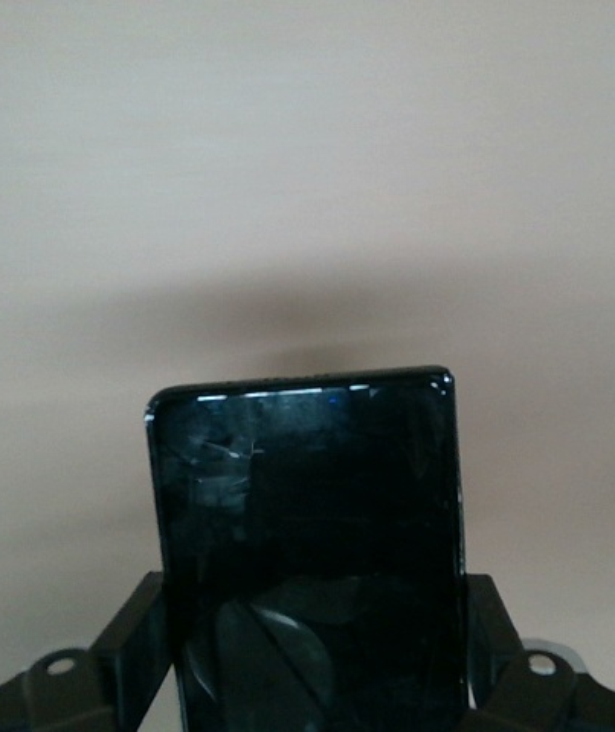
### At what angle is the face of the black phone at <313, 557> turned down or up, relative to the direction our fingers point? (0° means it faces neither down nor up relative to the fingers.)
0°

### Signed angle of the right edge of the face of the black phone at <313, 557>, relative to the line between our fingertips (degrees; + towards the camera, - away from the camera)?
0

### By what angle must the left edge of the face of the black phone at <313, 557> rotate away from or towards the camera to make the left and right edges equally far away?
Turn it towards the camera by 4°

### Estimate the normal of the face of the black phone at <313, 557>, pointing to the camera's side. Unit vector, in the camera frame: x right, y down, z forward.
x=-0.08, y=0.07, z=-0.99

